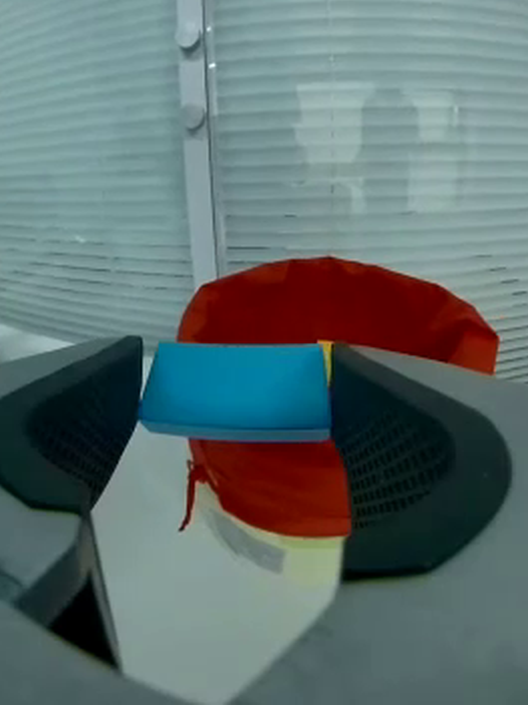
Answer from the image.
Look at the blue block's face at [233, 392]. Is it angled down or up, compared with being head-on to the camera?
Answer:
up
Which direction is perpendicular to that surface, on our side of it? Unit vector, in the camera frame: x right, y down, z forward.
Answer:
x=0.04, y=-0.38, z=-0.92
